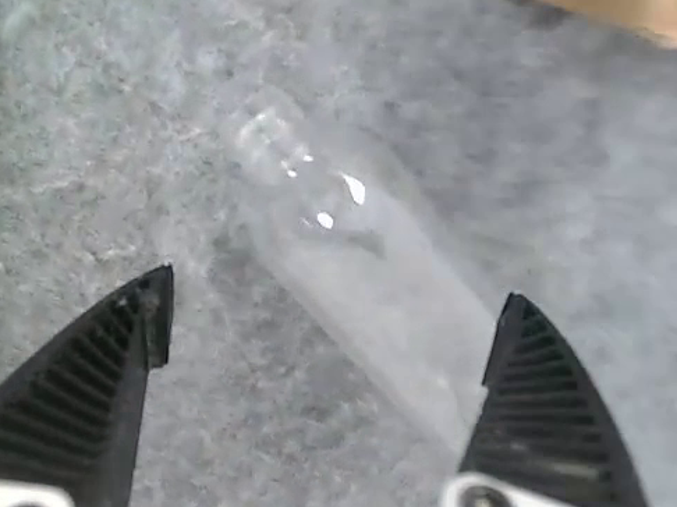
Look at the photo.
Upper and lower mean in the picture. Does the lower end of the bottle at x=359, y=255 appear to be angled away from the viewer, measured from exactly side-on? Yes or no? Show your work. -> Ends: lower x=484, y=435; upper x=250, y=97
Axis, upper to lower (right, down, forward): (0.48, 0.69, 0.54)
Result: Yes
